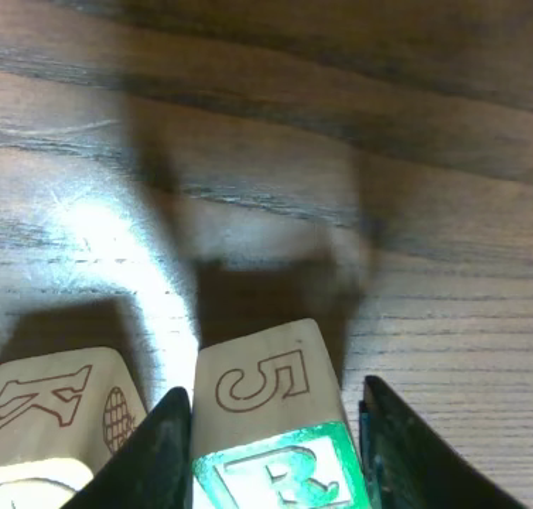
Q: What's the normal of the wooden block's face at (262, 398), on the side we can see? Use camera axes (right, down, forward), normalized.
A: [-0.28, -0.82, -0.50]
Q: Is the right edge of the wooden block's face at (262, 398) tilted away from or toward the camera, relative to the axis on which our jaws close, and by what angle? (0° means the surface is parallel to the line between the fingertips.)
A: 16° toward the camera.
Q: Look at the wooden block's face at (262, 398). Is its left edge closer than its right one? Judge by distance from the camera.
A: No.
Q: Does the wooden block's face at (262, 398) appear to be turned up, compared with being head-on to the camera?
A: Yes.
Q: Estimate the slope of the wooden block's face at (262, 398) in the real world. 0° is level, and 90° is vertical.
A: 89°.
